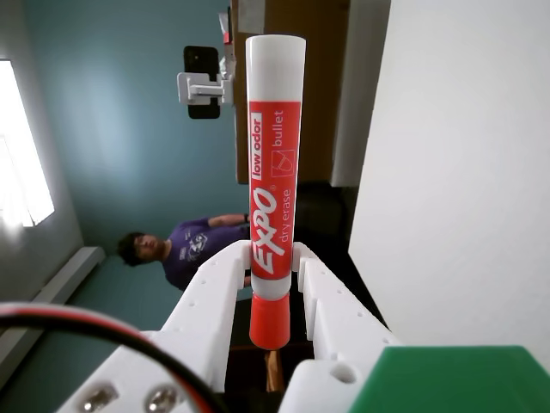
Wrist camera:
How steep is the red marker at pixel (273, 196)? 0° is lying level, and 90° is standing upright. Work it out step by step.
Ends: upper (276, 36); lower (270, 349)
Axis, lower to upper (right, down, forward): x=0.02, y=-0.92, z=-0.40
Up: x=-1.00, y=0.05, z=-0.08
Result: 2 degrees.
